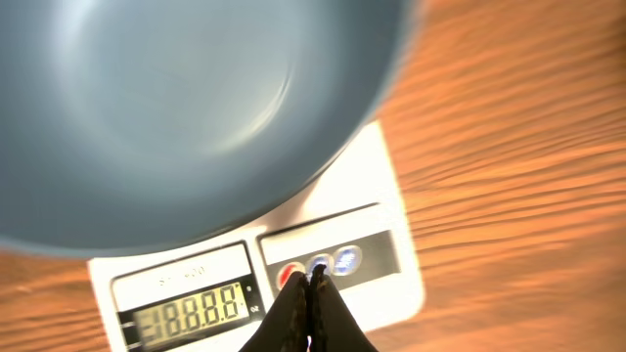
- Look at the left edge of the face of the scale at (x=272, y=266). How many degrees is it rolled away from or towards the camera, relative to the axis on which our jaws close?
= towards by 5°
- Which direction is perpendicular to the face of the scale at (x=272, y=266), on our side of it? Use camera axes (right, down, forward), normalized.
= (0.09, -0.01, -1.00)
